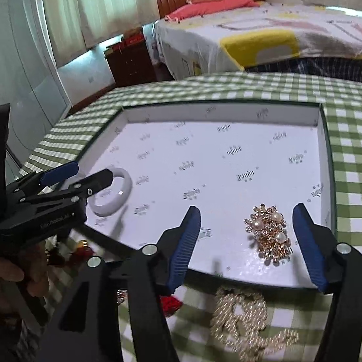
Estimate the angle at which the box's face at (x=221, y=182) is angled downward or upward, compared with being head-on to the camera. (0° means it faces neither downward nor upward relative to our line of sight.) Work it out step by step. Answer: Normal (right, down, forward): [-0.34, -0.61, -0.72]
Result: 38° up
